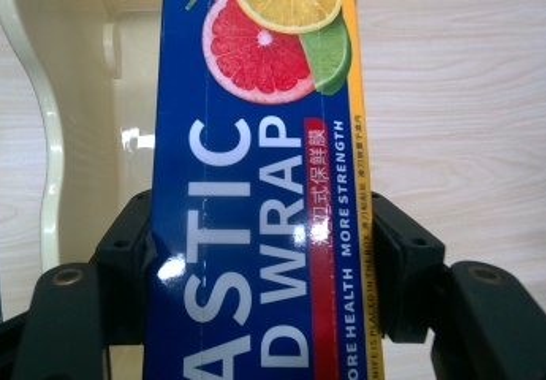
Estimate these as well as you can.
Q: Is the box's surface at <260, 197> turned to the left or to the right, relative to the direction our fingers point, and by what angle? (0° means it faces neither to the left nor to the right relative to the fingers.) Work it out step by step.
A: Normal (right, down, forward): (0.15, -0.20, -0.97)
Fingers: (-0.14, -0.30, 0.94)
Result: 0 deg
